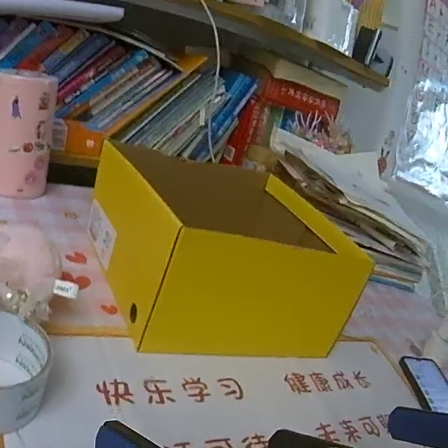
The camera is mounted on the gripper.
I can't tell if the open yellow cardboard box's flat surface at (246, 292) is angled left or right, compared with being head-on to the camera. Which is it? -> right
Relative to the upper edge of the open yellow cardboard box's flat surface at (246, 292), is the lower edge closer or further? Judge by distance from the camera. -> further
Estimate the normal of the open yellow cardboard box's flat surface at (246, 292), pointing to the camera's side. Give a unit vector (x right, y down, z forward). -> x=0.41, y=0.45, z=-0.79
